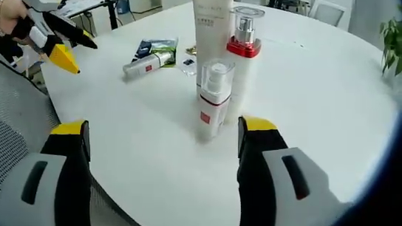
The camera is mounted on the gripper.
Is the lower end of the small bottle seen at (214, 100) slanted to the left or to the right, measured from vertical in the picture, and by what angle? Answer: 10° left
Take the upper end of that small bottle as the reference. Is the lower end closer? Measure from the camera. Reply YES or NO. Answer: NO
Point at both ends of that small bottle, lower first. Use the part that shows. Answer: (206, 140) and (220, 58)
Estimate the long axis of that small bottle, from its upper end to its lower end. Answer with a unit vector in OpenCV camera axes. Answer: [-0.08, 0.70, 0.71]
